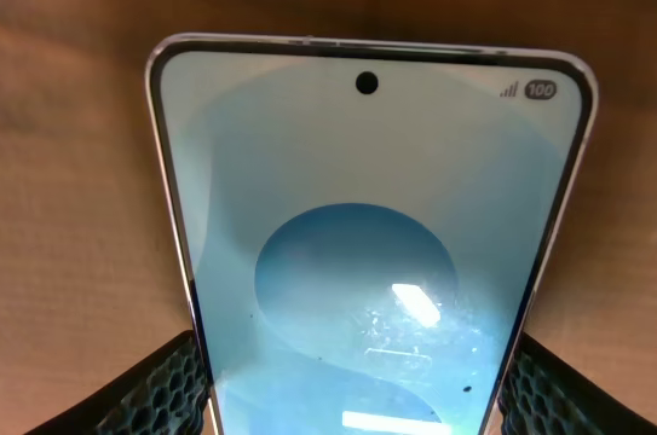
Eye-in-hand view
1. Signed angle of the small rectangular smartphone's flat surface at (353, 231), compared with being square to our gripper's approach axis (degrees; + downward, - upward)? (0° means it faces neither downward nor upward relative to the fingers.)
1
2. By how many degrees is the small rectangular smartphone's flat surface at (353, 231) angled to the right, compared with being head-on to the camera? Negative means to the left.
-3
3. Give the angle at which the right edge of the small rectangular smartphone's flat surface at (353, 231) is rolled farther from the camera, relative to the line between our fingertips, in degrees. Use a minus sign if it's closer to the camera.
-3
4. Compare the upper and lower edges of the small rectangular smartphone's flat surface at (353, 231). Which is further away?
The lower edge.
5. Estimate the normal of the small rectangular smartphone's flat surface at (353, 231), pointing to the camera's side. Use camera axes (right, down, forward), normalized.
[-0.10, 0.45, -0.89]
